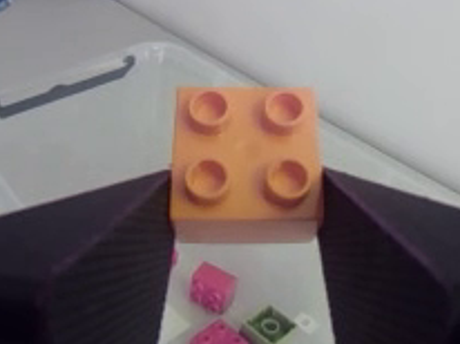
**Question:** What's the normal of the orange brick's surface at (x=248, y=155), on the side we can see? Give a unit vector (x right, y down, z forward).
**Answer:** x=-0.02, y=-0.34, z=-0.94

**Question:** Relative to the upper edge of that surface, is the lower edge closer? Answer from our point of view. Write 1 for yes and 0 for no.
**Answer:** 1

